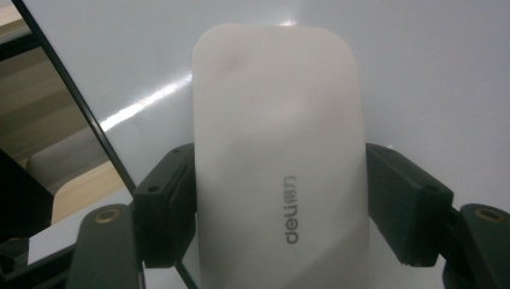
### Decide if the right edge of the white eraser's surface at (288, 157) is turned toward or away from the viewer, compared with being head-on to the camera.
away

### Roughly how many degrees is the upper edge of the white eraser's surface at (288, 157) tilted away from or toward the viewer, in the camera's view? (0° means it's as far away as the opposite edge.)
away by 3 degrees

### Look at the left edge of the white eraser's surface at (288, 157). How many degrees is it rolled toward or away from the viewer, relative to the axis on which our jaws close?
toward by 8 degrees

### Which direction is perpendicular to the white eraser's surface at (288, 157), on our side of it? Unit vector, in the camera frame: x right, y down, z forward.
x=0.15, y=-0.10, z=-0.98

